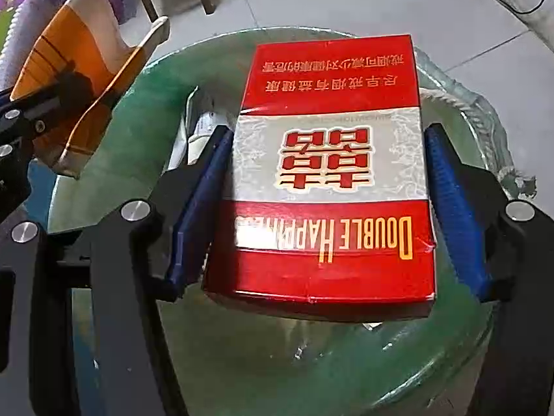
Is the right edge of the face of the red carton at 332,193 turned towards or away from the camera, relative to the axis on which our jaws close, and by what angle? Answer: 7 degrees towards the camera.
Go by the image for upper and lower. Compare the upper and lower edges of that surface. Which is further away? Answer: The upper edge.
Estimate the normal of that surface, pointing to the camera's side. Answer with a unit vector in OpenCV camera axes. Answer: x=-0.22, y=-0.39, z=-0.89
